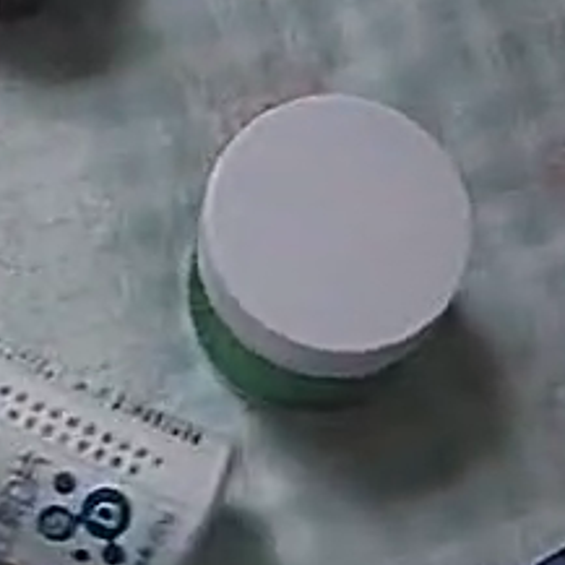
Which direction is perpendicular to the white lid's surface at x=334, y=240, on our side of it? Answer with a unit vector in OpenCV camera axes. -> x=0.14, y=-0.34, z=-0.93
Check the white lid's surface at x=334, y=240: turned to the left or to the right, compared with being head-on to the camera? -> Right
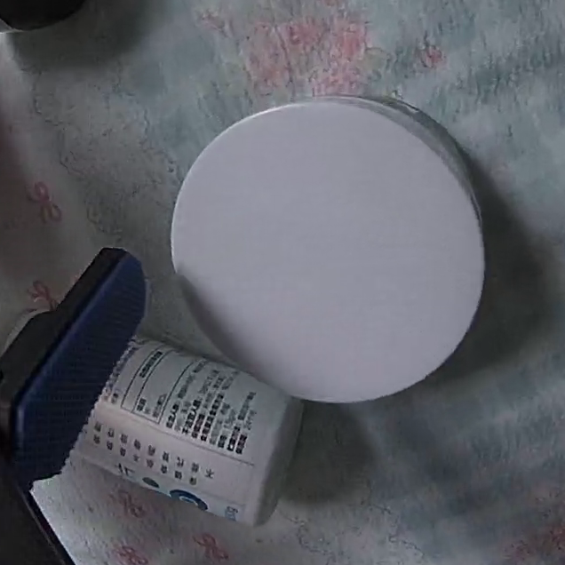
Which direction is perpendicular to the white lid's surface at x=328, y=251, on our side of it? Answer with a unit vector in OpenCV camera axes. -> x=-0.28, y=0.35, z=-0.89
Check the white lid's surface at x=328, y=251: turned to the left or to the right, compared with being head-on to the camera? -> Left
